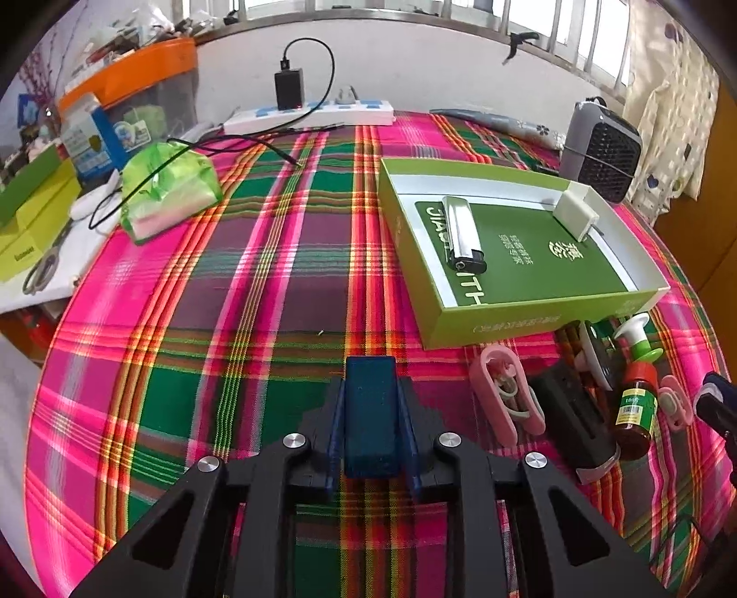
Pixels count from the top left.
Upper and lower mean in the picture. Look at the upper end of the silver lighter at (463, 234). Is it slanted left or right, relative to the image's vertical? Left.
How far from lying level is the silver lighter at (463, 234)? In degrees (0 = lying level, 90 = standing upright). 2 degrees.
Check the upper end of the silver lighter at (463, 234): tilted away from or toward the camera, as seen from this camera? Away.
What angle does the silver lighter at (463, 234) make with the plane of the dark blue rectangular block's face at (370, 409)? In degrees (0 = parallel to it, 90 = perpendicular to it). 1 degree.
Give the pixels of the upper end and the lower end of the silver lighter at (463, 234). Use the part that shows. (455, 194) and (469, 275)
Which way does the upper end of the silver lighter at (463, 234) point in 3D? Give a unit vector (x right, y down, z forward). (0.12, -0.80, 0.59)
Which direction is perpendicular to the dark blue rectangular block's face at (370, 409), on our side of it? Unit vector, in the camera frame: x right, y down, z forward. (-0.04, -0.61, -0.79)
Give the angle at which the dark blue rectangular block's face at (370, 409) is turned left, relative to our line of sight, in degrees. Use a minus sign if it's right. 2
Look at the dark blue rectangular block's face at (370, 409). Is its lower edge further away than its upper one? No.
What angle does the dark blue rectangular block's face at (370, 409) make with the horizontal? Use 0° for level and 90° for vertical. 4 degrees.
